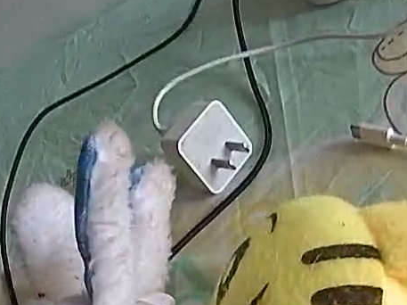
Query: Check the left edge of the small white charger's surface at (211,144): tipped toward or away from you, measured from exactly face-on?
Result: Toward me
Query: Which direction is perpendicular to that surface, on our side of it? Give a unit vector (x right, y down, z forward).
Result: x=0.53, y=0.05, z=-0.85
